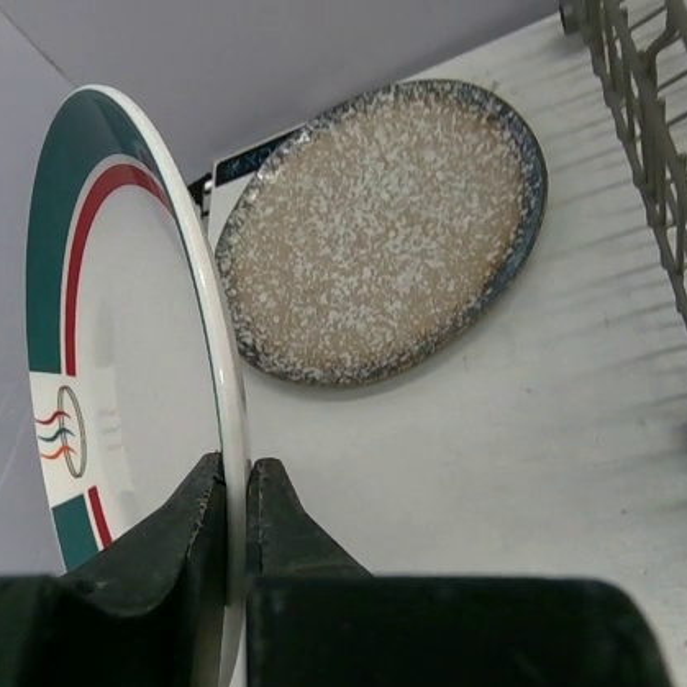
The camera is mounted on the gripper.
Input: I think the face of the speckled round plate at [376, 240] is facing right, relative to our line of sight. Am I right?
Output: No.
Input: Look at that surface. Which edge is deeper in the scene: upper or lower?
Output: The upper edge.
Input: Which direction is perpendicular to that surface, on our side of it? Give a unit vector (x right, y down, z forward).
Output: x=-0.42, y=-0.45, z=-0.79
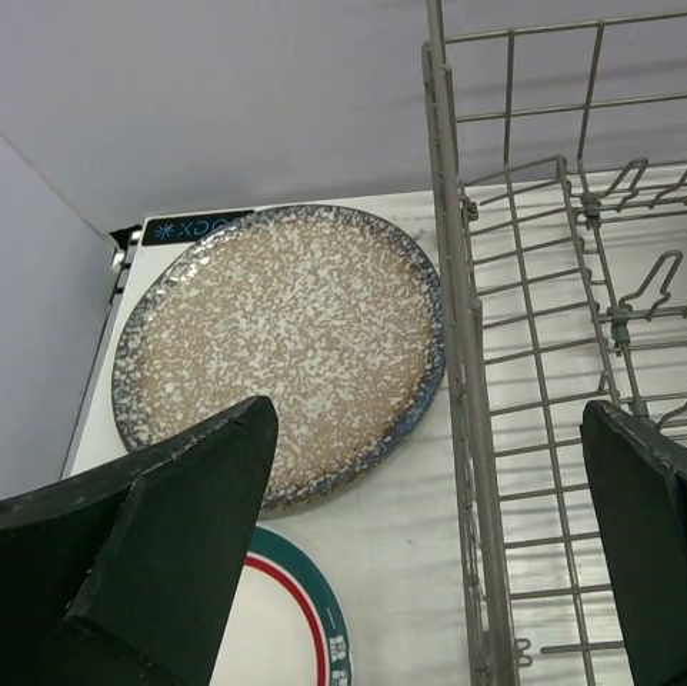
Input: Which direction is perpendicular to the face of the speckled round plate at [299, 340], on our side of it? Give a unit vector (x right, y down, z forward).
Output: x=-0.25, y=-0.48, z=-0.84
